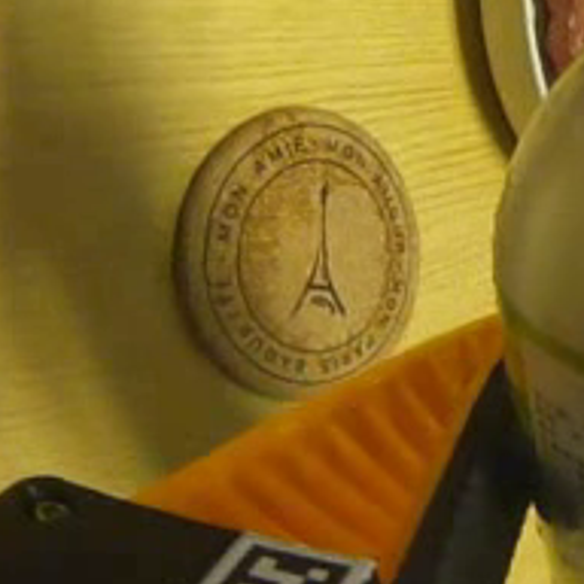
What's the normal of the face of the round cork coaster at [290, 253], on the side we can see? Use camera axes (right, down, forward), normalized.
(0.63, 0.07, -0.78)
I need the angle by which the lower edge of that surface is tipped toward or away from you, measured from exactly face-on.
3 deg away
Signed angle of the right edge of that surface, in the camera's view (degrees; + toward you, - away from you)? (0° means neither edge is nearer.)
-39
